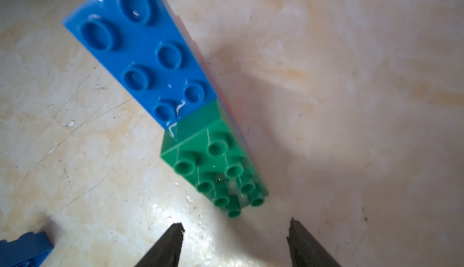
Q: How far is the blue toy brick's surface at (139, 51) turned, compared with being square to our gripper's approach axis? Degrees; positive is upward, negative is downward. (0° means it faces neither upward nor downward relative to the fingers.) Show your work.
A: Normal (right, down, forward): x=0.22, y=0.53, z=-0.82
Fingers: x=0.02, y=-0.40, z=0.92
Result: -10
